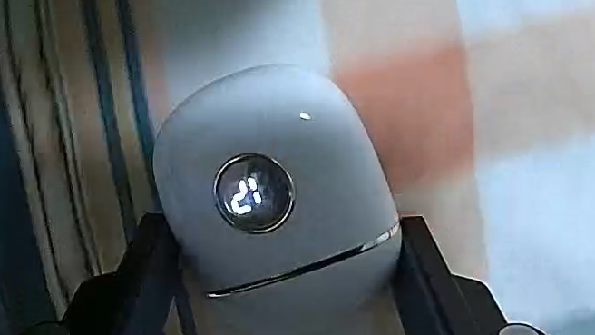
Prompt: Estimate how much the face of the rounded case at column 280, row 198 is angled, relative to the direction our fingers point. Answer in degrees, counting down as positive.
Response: -12

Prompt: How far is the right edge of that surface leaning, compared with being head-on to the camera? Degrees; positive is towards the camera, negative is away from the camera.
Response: 3

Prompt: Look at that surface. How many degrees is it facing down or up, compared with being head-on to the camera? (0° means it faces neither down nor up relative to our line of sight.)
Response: down by 14°

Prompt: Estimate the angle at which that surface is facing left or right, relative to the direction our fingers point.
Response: left by 3°

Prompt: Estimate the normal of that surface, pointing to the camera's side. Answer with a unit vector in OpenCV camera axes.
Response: (-0.02, 0.19, -0.98)

